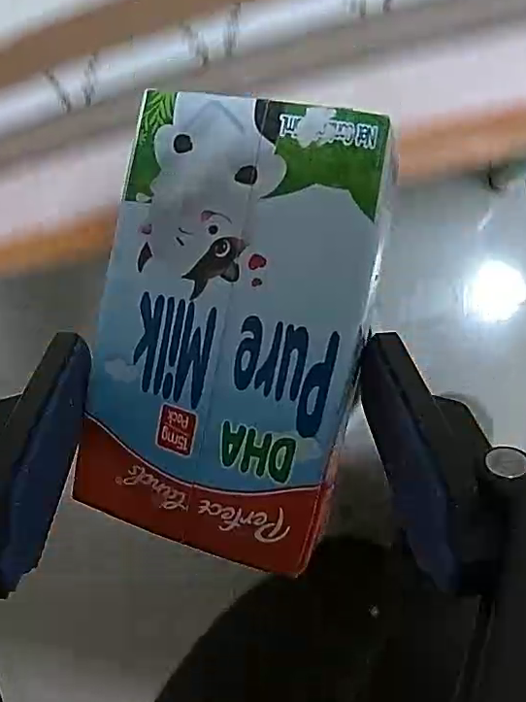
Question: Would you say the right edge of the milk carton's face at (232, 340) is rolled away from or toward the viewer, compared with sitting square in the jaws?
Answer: Toward.

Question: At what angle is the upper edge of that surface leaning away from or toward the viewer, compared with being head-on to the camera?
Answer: Toward by 4°.

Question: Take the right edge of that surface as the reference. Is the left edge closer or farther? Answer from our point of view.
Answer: Farther.

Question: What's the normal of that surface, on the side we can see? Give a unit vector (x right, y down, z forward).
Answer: (-0.25, 0.09, -0.97)

